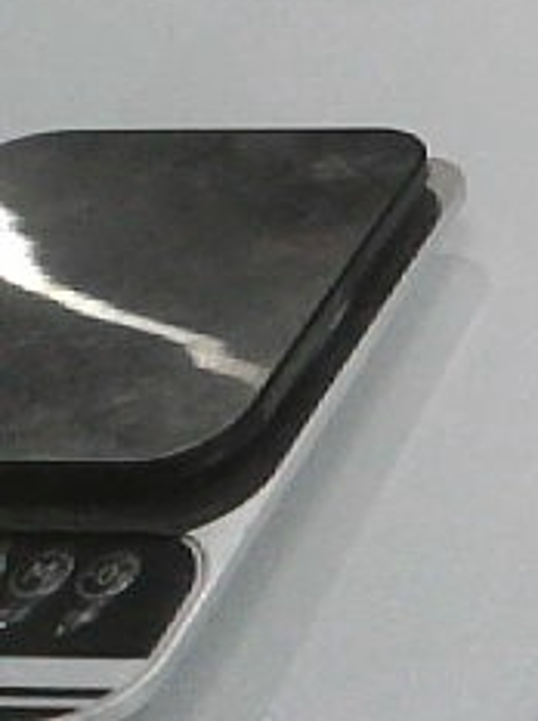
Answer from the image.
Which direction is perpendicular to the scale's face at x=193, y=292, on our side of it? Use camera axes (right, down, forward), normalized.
(-0.23, -0.79, -0.56)
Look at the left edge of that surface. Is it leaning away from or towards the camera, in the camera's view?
Away from the camera
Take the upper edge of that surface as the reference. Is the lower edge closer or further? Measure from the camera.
Closer
